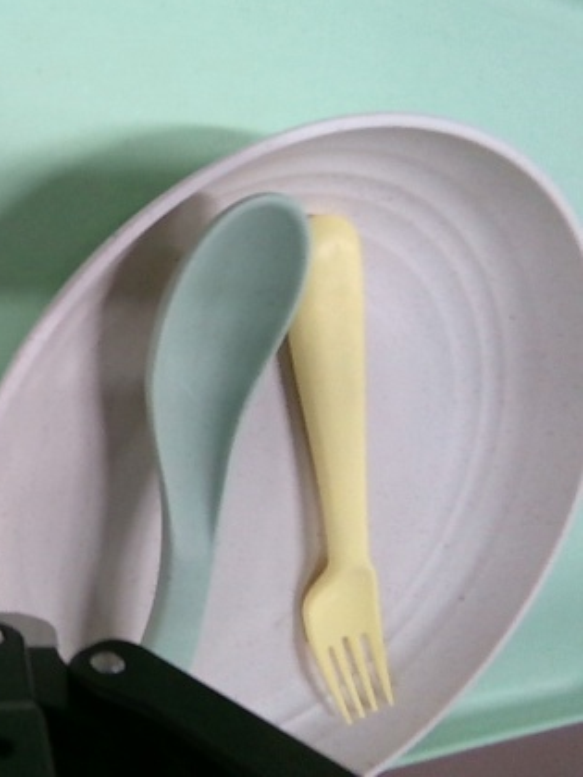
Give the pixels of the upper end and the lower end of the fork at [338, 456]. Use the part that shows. [323, 215] and [353, 723]
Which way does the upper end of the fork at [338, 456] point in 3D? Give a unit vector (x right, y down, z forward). (-0.06, -0.90, -0.44)
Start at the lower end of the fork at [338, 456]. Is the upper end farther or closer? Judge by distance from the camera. Closer.
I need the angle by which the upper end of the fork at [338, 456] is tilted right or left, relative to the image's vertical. 3 degrees left.
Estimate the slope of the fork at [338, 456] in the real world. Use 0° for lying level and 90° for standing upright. 2 degrees.
